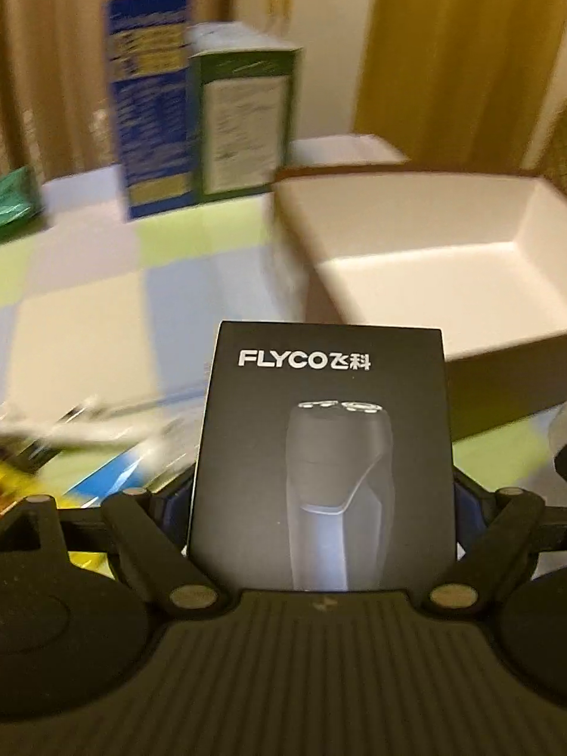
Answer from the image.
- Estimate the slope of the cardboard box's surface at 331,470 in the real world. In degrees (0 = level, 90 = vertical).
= 12 degrees
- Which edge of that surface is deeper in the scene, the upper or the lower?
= Upper
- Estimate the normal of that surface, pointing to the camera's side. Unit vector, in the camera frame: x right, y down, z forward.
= [-0.08, -0.46, -0.88]
